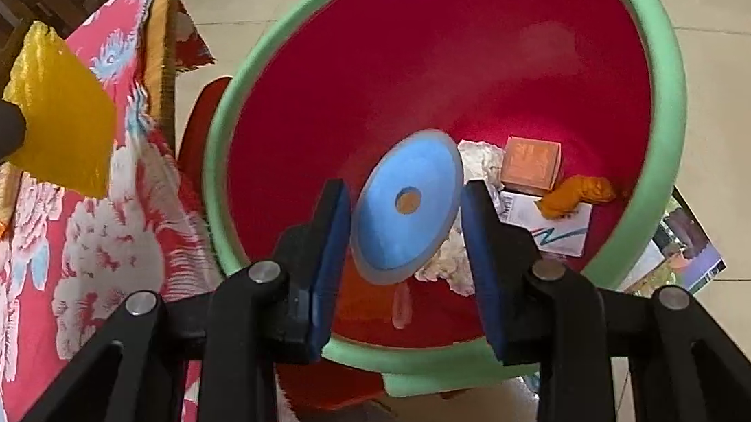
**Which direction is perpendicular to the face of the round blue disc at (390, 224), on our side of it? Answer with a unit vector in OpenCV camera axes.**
(-0.25, -0.37, -0.90)

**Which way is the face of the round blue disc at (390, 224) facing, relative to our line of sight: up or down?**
Up

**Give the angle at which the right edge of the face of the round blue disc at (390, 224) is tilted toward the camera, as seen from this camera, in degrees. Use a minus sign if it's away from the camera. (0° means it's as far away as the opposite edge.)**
14

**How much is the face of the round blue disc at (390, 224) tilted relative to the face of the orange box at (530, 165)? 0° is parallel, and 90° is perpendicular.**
19 degrees

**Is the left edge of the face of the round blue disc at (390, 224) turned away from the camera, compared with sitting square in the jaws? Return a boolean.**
True

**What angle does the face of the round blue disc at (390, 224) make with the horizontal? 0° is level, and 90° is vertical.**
9 degrees

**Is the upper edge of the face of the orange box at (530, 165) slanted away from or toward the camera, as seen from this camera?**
Away

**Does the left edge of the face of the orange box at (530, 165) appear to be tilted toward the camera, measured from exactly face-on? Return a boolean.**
False

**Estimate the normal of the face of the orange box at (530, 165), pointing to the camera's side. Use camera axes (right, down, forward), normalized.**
(-0.52, -0.18, -0.83)

